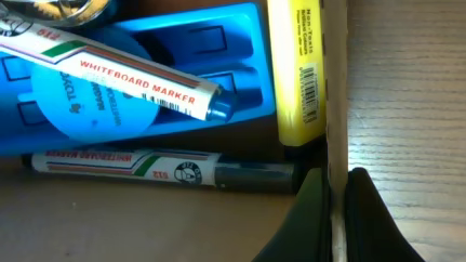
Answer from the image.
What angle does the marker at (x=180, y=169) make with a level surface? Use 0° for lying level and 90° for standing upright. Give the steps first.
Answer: Ends: left (x=23, y=155); right (x=302, y=180)
Axis, right to left (right, down, forward): (-0.92, -0.09, 0.38)
Up: (-0.25, 0.40, -0.88)
Result: 8 degrees
